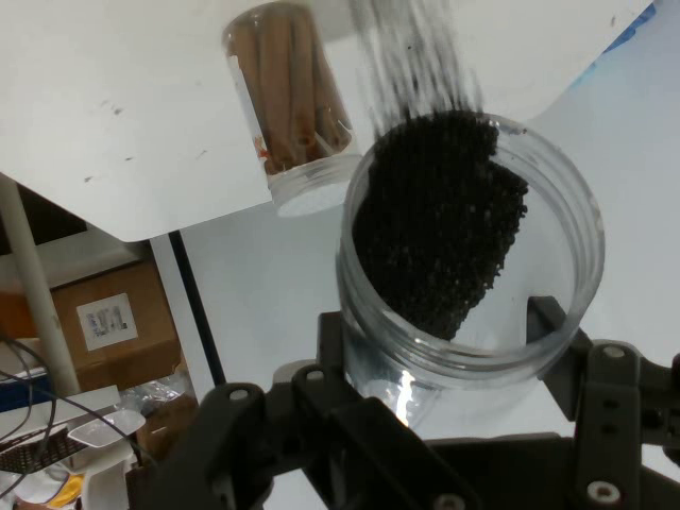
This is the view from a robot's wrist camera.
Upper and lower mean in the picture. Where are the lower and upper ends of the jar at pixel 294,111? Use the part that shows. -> 324,208 and 260,5
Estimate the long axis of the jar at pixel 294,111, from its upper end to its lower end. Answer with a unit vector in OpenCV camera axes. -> [0.30, 0.94, -0.14]
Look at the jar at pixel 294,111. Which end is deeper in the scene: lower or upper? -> The upper end.
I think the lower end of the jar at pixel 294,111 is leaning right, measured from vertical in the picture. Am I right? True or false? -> True.
